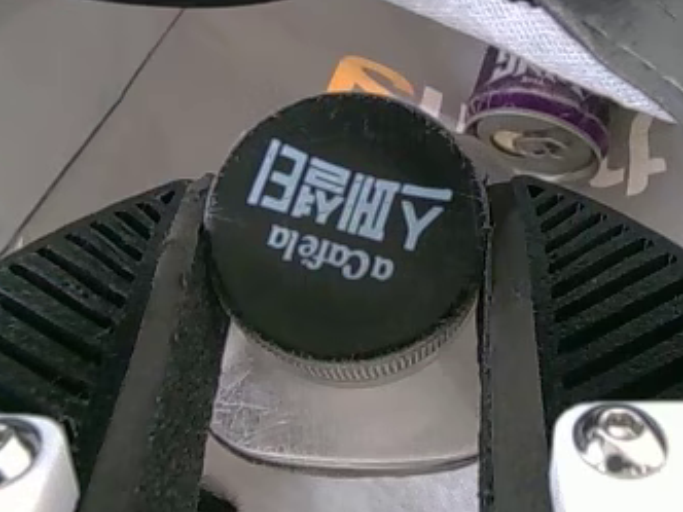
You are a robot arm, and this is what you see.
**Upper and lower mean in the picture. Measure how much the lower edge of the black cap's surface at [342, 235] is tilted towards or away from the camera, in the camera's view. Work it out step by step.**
Normal (right, down, forward): x=-0.14, y=-0.14, z=-0.98
Result: towards by 10 degrees

